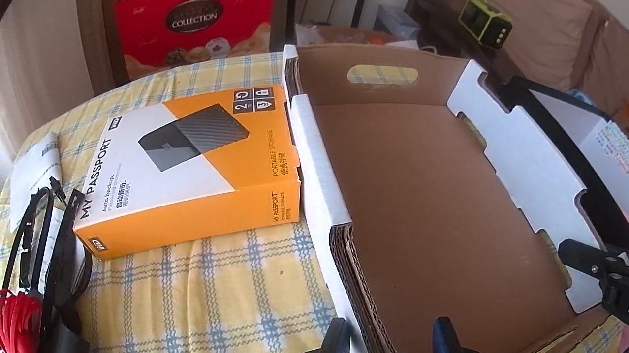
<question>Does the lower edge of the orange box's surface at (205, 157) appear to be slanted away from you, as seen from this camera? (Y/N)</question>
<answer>N</answer>
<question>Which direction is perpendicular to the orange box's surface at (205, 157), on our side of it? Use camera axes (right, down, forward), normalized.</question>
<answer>(0.09, -0.67, -0.74)</answer>
